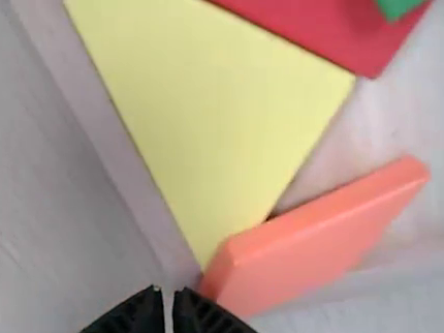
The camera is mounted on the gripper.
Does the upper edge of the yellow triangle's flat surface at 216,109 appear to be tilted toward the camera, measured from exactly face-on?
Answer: Yes
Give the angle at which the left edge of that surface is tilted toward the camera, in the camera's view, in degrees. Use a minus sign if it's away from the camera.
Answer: -4
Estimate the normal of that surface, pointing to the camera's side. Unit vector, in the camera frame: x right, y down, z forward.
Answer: x=-0.06, y=0.52, z=-0.85
